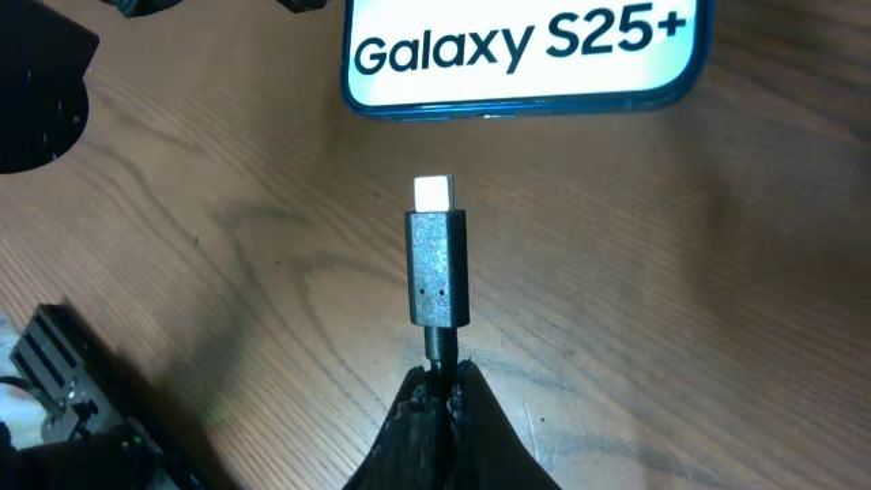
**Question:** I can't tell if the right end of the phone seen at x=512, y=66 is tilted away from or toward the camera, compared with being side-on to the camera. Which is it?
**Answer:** Toward

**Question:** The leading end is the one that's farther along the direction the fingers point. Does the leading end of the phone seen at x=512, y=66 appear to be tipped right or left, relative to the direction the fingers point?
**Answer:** Left

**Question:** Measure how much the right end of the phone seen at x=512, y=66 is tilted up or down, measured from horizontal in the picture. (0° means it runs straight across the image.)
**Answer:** 3° up

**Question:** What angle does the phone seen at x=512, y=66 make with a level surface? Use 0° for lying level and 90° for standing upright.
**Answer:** 0°

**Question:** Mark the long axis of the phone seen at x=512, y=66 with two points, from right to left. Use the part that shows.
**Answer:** x=707, y=57 and x=341, y=75

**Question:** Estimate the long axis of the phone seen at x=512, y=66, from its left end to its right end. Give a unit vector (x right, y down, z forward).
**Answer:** [0.91, 0.11, -0.39]

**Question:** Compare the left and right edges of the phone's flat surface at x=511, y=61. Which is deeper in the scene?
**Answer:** Left

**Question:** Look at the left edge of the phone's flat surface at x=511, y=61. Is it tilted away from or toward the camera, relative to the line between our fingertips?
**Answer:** Away

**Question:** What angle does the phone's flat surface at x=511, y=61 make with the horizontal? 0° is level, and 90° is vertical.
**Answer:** 8°

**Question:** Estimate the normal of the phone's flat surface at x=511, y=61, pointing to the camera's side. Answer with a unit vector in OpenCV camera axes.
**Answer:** [-0.39, -0.04, -0.92]

